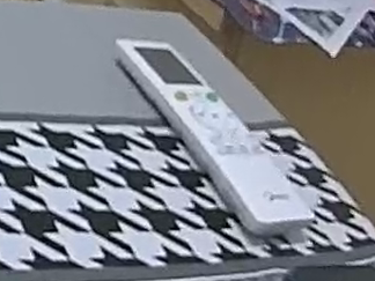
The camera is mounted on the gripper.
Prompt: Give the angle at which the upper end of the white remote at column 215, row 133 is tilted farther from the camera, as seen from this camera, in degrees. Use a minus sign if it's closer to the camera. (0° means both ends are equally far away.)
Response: 41

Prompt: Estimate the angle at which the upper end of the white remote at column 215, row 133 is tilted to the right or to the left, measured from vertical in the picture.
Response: Left by 39 degrees

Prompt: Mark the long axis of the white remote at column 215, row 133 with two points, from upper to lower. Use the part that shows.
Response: column 126, row 31 and column 296, row 240

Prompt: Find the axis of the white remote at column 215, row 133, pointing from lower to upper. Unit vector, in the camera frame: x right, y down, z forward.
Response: (-0.49, -0.58, 0.65)

